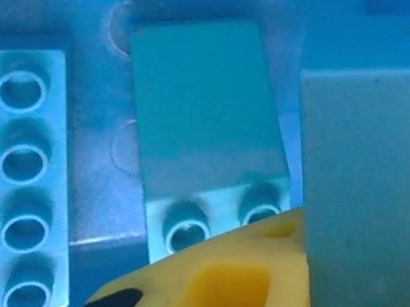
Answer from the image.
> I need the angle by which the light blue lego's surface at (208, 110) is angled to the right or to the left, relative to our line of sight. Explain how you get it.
Normal (right, down, forward): [0.00, -0.37, -0.93]
Result: 1° right
